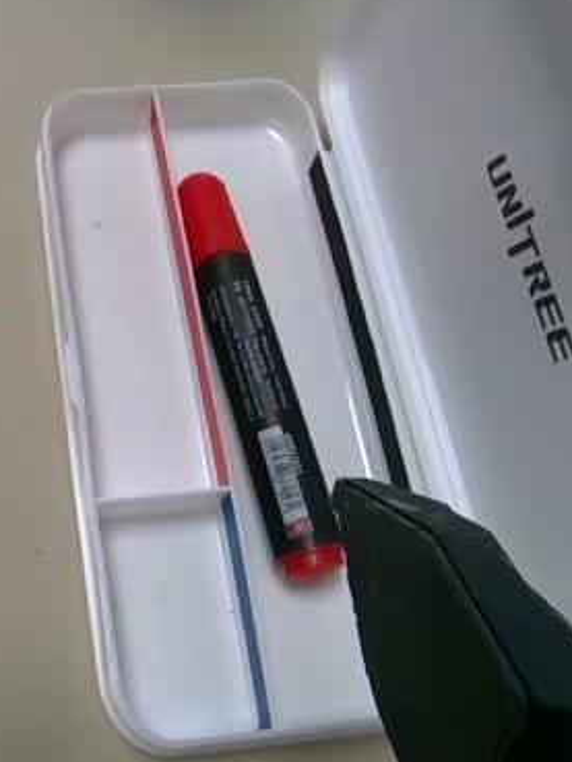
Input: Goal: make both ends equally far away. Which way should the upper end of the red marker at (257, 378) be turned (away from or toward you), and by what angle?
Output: Turn it toward me by 24°
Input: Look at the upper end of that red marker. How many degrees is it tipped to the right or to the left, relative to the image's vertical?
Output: To the left by 16°
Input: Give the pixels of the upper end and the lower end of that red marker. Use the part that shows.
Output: (197, 173) and (316, 582)
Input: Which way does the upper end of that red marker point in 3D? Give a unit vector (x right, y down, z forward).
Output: (-0.27, -0.89, 0.37)
